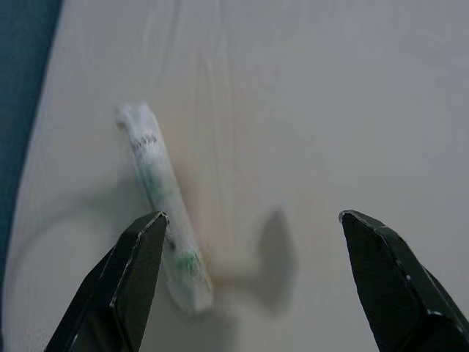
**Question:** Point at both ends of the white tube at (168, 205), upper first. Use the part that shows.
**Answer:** (136, 101) and (201, 311)

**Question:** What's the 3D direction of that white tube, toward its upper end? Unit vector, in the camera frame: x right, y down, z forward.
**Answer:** [-0.35, -0.88, 0.31]

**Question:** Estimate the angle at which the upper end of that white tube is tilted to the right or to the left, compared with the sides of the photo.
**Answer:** left by 17 degrees

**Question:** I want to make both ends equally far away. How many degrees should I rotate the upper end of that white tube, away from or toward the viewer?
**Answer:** turn it toward the viewer by 19 degrees

